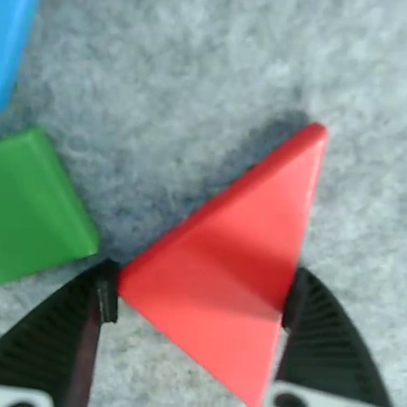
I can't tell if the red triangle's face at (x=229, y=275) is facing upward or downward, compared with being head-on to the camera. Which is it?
down
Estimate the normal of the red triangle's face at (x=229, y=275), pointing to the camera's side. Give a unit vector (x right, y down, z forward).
x=0.06, y=0.43, z=-0.90
